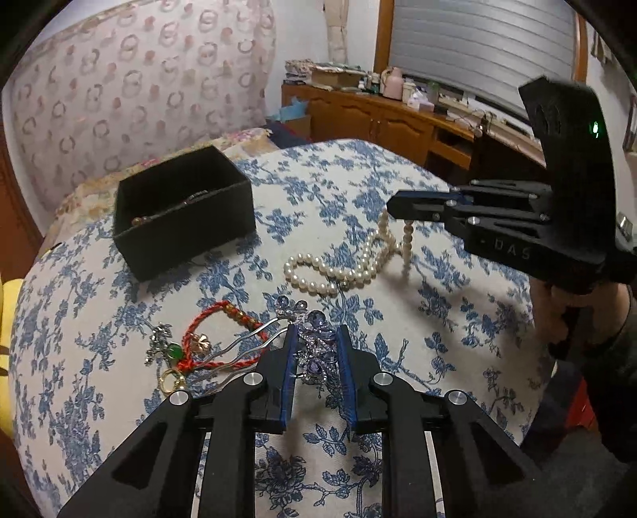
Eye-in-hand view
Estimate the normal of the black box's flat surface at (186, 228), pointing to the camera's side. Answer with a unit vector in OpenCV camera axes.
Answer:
x=0.59, y=0.62, z=-0.51
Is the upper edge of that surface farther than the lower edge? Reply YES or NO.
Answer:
NO
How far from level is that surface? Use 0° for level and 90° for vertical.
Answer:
89 degrees
